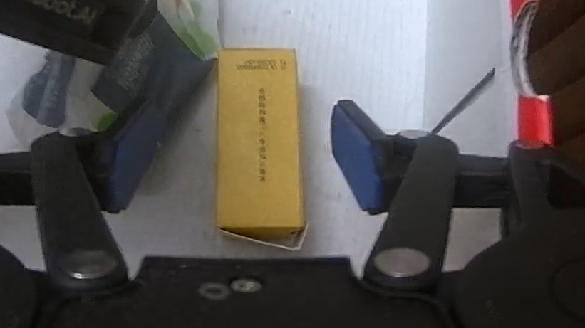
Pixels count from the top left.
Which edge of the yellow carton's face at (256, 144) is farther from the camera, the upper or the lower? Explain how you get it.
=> Normal (right, down, forward): x=0.09, y=-0.23, z=-0.97
Result: Upper
